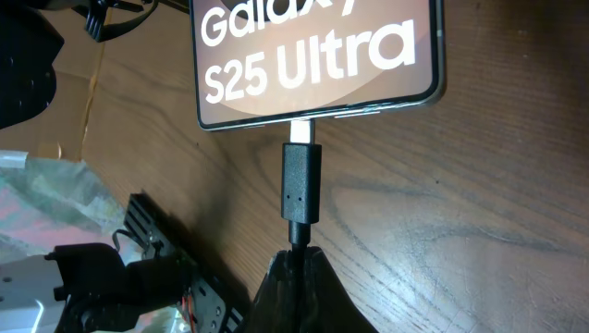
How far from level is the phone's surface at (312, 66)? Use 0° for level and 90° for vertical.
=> 13 degrees
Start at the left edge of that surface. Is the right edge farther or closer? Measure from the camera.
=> Closer
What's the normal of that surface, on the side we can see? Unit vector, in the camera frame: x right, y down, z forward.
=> [-0.49, 0.09, -0.87]
